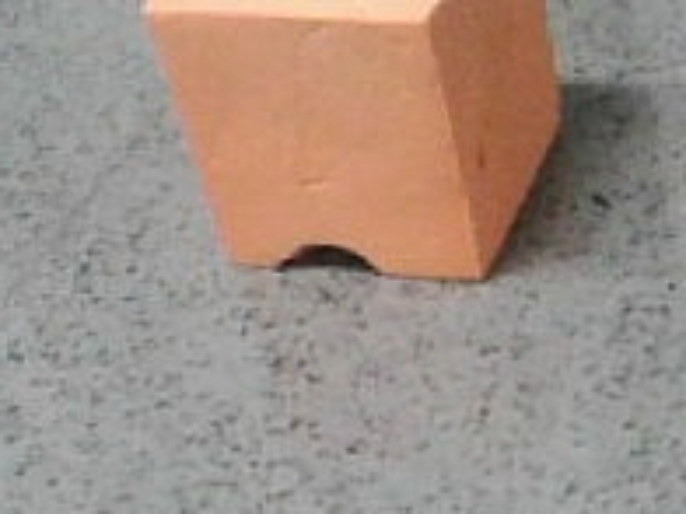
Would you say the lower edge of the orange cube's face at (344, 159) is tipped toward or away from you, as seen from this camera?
Away from me
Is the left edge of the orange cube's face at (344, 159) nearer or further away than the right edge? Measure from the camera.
Further away
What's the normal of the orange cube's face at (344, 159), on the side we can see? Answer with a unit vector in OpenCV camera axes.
(-0.35, 0.61, -0.72)
